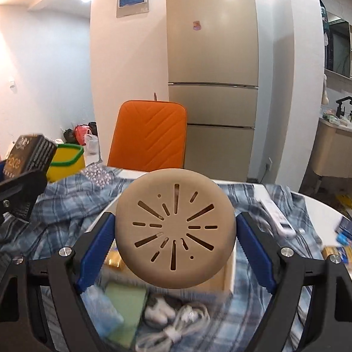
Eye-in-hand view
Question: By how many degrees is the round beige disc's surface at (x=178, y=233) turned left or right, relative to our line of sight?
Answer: Left by 1°.

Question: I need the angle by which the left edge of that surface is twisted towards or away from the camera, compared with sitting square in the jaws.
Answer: Away by 2°.

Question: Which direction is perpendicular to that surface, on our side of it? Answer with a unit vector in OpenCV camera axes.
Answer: x=-0.03, y=-0.40, z=-0.92

